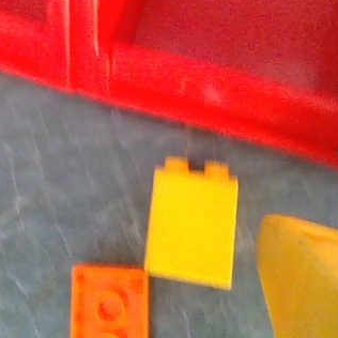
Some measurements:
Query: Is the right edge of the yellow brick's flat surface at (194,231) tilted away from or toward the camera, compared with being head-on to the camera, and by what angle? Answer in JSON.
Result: {"direction": "toward", "degrees": 1}
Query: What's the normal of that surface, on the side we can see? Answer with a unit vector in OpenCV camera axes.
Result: (-0.07, -0.01, -1.00)
